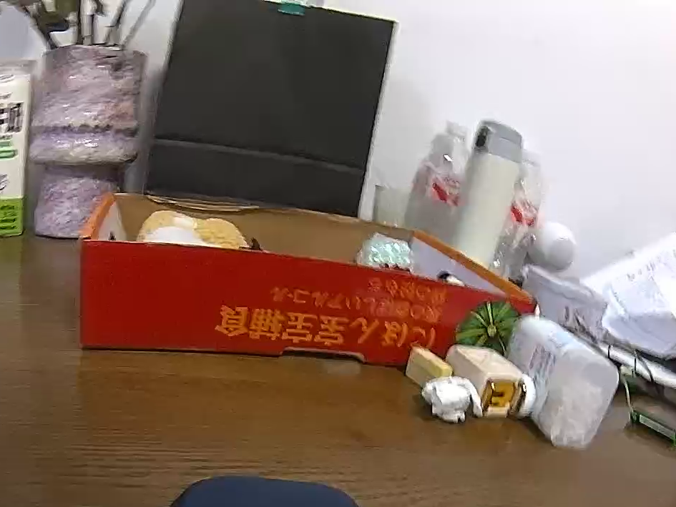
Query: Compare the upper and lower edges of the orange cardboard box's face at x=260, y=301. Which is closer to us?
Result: The upper edge.
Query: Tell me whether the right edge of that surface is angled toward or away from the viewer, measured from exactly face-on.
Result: Away from the viewer.
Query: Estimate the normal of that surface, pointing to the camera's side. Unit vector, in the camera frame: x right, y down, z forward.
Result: (0.29, 0.31, -0.90)
